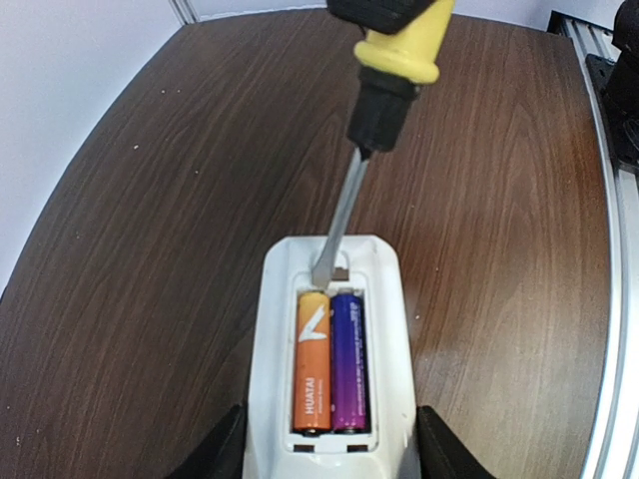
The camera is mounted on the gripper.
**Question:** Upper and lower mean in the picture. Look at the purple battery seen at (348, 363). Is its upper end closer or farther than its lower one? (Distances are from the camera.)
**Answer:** Farther

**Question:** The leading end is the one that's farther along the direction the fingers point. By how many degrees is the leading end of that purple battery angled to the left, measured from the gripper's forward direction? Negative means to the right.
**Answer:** 0

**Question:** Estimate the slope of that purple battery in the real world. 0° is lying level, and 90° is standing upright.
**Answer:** 14°

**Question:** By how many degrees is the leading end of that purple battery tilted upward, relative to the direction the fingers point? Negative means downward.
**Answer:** 27

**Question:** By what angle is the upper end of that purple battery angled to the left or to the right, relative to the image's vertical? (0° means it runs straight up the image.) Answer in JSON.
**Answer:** {"direction": "left", "degrees": 1}

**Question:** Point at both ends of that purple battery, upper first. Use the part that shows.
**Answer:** (347, 294) and (350, 431)

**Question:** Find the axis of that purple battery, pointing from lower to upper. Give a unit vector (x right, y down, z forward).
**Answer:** (0.02, -0.76, 0.65)

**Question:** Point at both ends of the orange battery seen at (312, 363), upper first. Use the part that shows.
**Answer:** (314, 292) and (310, 433)

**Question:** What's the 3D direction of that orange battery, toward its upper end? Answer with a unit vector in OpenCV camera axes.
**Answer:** (0.02, -0.76, 0.65)

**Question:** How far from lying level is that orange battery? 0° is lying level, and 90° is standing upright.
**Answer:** 14°

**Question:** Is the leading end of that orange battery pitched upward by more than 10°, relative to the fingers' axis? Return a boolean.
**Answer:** True

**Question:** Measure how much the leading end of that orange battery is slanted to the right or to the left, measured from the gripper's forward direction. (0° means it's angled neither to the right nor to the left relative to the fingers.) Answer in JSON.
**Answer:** {"direction": "none", "degrees": 0}

